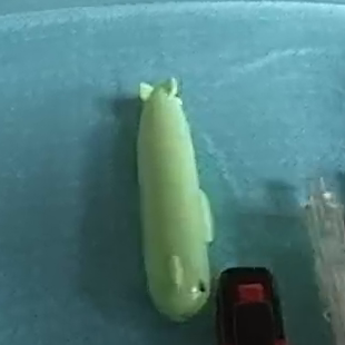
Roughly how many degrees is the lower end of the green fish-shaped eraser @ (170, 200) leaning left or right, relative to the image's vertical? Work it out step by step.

Ends: lower (186, 321); upper (156, 80)
Result: 7° right

